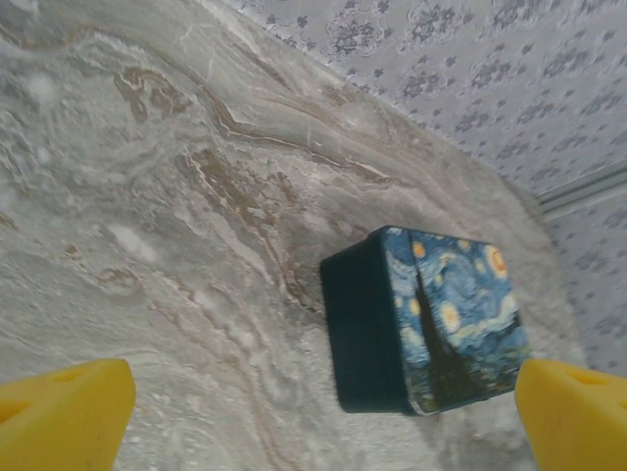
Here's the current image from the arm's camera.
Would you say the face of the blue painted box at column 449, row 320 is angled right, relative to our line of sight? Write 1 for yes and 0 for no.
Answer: 1
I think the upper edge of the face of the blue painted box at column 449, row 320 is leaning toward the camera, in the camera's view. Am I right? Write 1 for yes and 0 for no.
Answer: 0
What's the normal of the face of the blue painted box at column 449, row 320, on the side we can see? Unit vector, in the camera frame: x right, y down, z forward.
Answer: x=0.59, y=-0.34, z=-0.73
